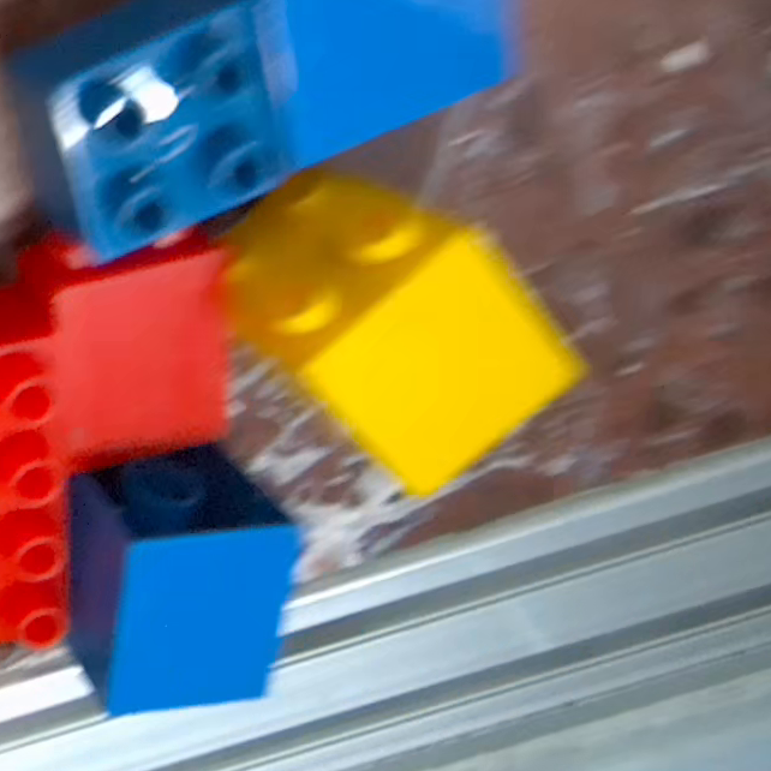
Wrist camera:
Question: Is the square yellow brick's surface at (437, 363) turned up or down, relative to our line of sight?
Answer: Down.

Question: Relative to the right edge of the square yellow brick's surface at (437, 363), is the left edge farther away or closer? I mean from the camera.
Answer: Closer.

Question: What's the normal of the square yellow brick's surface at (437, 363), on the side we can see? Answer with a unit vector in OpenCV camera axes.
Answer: x=0.64, y=0.48, z=-0.60

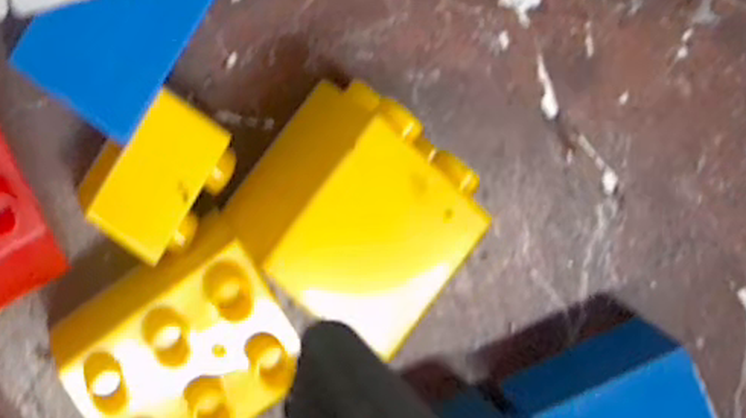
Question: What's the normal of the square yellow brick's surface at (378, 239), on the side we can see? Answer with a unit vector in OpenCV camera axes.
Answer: x=0.37, y=0.29, z=-0.88

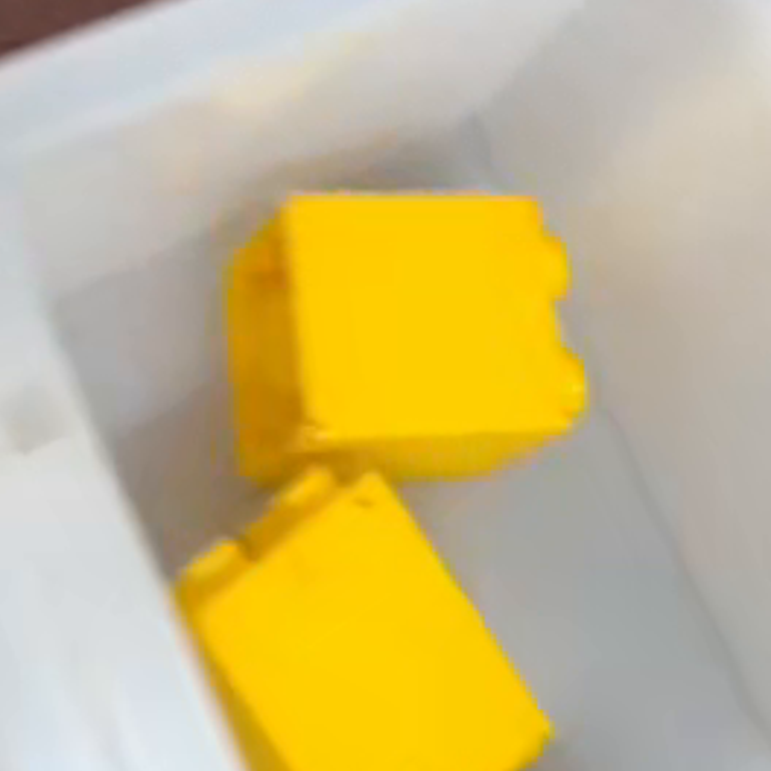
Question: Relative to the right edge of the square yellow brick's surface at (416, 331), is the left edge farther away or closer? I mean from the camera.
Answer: Closer.

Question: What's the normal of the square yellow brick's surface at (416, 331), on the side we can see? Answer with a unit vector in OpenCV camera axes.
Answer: x=0.37, y=-0.24, z=-0.90

